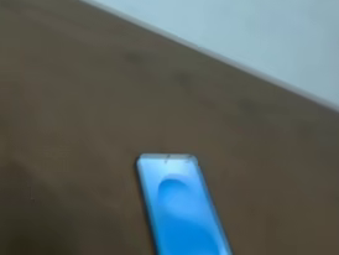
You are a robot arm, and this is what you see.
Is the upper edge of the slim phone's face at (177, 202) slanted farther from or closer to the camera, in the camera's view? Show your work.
Normal (right, down, forward): [0.36, -0.65, -0.67]
Result: Farther.
